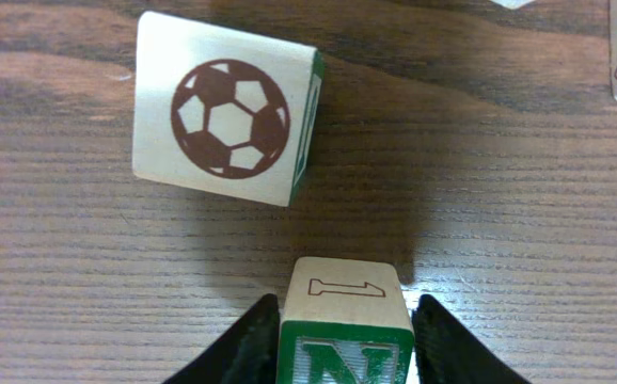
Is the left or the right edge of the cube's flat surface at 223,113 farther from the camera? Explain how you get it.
Normal (right, down, forward): x=-0.09, y=0.27, z=-0.96
Result: Left.
